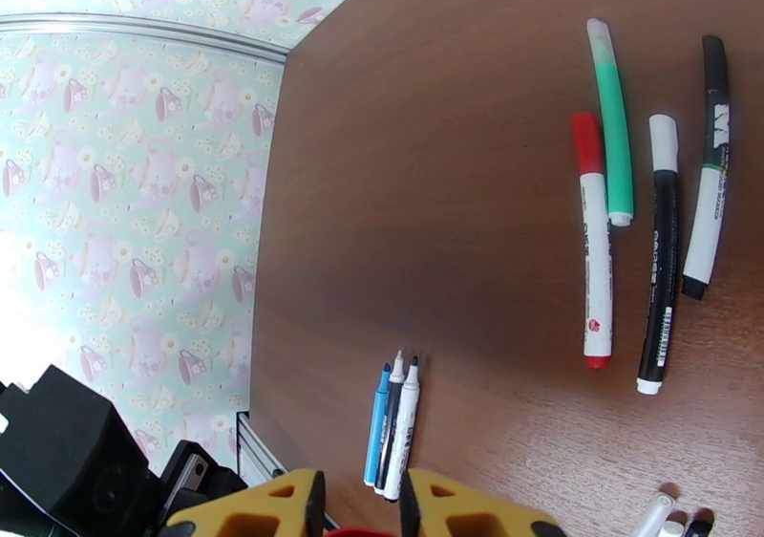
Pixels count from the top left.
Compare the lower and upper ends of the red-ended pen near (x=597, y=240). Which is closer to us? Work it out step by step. Ends: upper (x=583, y=113); lower (x=595, y=369)
Axis, lower to upper (right, down, forward): (0.03, -1.00, 0.09)
Result: the lower end
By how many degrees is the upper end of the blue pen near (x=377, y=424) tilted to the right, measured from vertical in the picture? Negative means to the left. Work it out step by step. Ends: upper (x=385, y=363); lower (x=368, y=485)
Result: 8
